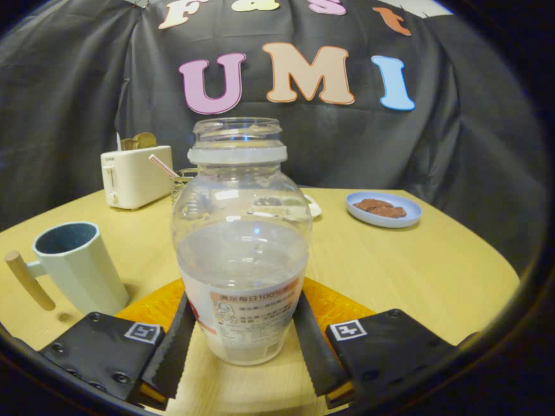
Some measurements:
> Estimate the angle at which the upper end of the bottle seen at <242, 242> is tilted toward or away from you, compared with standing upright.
Away by 17 degrees.
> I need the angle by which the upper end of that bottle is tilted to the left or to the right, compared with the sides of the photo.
Left by 2 degrees.
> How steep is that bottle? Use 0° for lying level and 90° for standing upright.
73 degrees.
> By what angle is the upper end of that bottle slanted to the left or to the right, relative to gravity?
Right by 2 degrees.
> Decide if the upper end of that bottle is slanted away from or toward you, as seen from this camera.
Toward.
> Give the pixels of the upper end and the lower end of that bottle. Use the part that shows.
<239, 117> and <247, 364>
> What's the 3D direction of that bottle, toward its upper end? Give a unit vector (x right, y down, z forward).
[-0.01, -0.99, -0.12]
